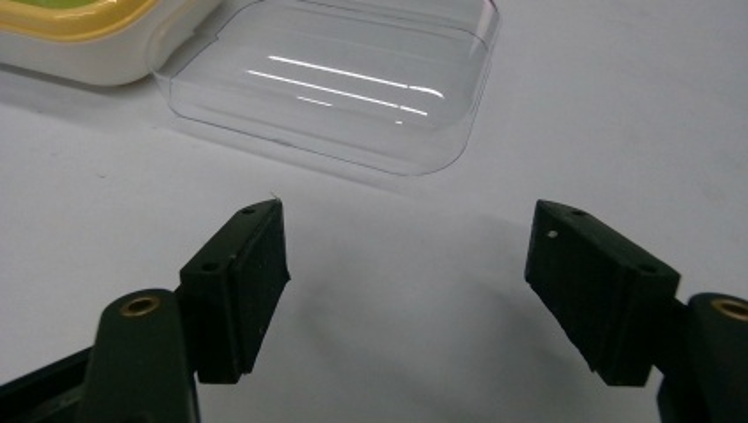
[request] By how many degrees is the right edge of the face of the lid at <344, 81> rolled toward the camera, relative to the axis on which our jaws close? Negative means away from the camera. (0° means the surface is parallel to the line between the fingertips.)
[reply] 1
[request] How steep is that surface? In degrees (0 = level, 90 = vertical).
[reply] 0°.
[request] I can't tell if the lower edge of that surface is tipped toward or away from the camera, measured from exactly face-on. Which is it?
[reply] Toward the camera.
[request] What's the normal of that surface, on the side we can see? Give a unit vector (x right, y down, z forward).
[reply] (-0.02, -0.53, -0.85)
